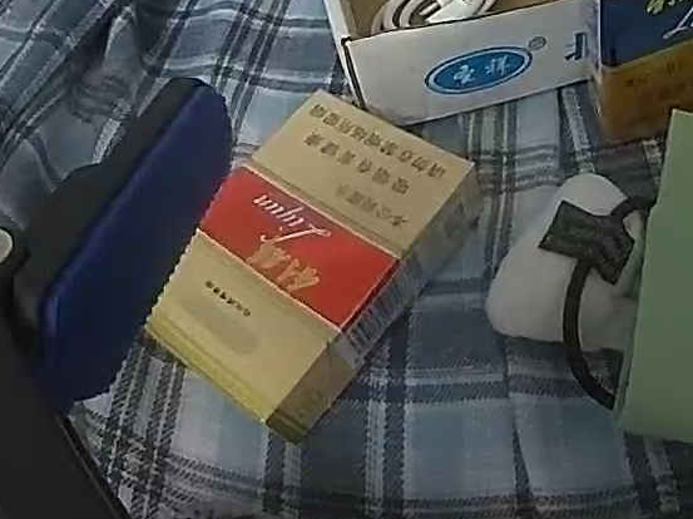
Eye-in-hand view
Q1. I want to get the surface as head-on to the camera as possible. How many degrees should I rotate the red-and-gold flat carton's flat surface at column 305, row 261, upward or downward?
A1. turn it 30° downward

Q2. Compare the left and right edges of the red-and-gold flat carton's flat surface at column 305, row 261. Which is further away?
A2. the left edge

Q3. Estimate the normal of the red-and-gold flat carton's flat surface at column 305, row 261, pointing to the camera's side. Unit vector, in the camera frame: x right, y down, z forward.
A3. x=-0.23, y=-0.48, z=-0.85

